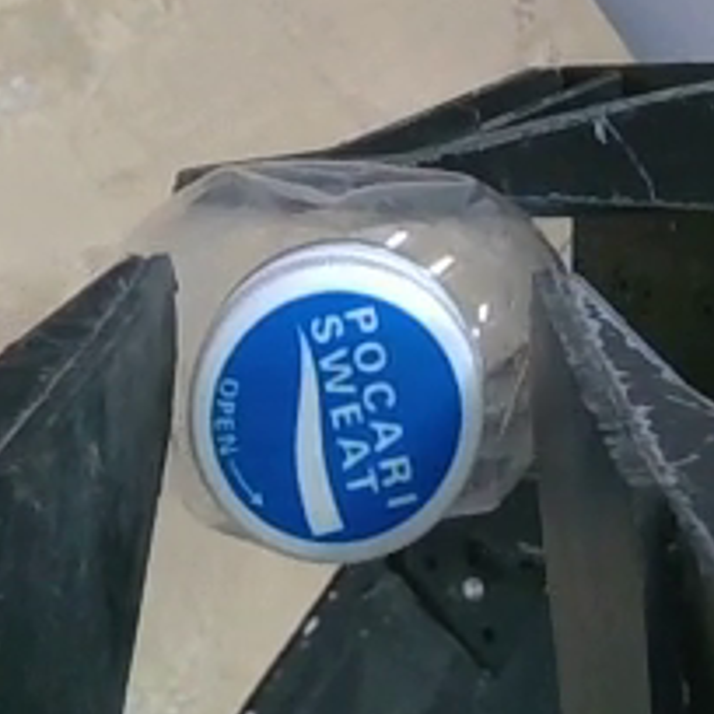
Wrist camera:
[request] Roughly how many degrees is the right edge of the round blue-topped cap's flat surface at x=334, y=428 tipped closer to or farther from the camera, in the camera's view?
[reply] 0 deg.
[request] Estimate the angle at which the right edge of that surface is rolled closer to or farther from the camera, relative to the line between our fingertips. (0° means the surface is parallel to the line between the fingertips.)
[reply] 2 deg farther from the camera.
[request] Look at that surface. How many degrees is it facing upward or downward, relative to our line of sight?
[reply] 10 deg downward.
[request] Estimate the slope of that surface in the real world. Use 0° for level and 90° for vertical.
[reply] 45 deg.
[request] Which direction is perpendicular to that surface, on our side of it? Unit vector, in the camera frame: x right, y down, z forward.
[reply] [0.01, 0.13, -0.99]
